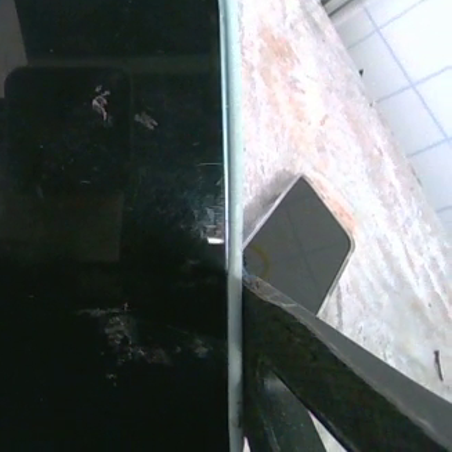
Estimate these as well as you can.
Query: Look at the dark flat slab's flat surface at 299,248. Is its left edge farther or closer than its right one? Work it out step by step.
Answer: Normal (right, down, forward): x=0.74, y=-0.36, z=-0.57
Result: Closer
